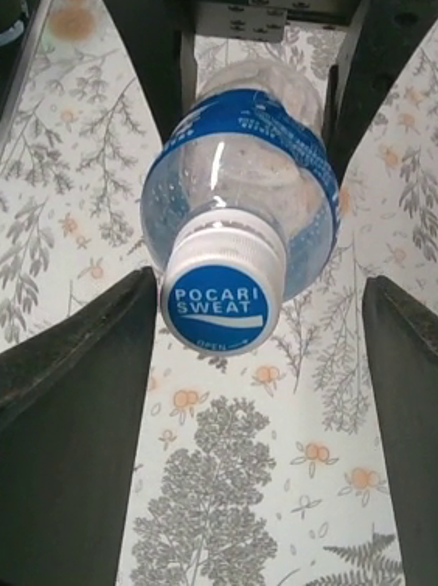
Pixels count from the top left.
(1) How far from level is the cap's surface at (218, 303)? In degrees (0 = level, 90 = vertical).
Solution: 50 degrees
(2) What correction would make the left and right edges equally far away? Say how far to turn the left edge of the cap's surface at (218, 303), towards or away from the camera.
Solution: turn it 7 degrees towards the camera
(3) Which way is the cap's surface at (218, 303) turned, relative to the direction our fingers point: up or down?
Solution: up
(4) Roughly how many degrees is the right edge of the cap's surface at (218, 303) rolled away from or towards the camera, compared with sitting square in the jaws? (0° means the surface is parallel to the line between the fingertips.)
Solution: 2 degrees towards the camera
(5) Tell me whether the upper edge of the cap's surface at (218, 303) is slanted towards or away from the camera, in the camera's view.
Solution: towards the camera
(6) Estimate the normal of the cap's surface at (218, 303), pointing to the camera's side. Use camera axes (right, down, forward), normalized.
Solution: [-0.10, 0.50, -0.86]
